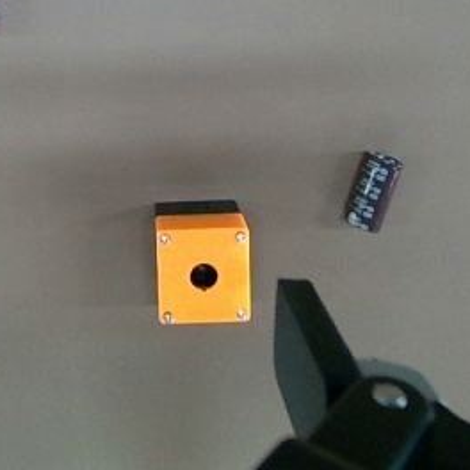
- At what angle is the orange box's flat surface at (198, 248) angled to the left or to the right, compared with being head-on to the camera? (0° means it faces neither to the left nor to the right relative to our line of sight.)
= Right by 3°.
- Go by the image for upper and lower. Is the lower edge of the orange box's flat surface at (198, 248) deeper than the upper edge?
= Yes.
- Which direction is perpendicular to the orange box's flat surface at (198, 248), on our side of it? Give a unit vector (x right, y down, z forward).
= (0.10, 0.41, -0.91)
